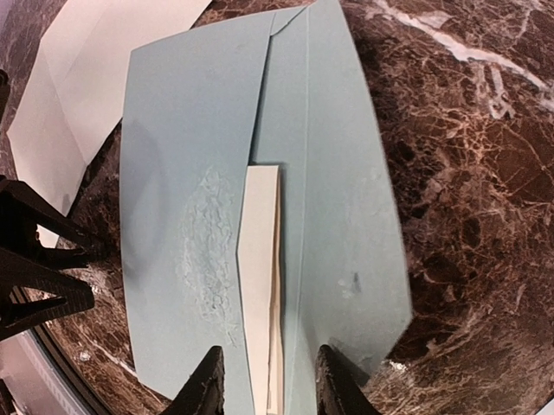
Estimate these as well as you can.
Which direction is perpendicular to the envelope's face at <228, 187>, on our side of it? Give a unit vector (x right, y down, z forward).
x=-0.39, y=0.06, z=-0.92
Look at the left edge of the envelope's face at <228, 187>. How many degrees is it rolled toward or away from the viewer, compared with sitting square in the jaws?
Away by 24°.
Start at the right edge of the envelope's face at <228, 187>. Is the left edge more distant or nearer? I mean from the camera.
More distant.
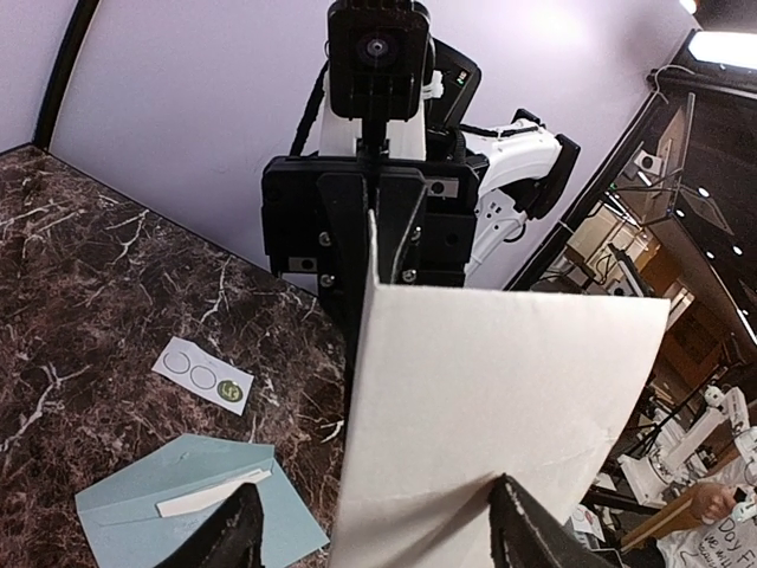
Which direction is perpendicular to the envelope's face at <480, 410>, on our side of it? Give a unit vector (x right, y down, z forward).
x=0.18, y=0.28, z=-0.94
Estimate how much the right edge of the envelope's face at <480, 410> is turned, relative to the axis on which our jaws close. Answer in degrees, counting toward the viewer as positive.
-9
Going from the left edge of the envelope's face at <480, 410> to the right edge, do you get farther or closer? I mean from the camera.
Farther.
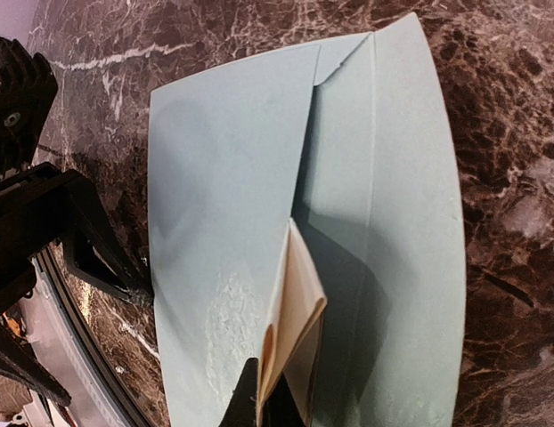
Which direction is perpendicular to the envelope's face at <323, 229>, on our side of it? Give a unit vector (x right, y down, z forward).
x=-0.57, y=0.07, z=-0.82
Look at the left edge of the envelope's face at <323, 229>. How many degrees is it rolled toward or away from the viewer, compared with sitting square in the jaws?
Away by 37°.
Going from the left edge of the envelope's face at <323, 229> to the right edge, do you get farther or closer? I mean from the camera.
Closer.
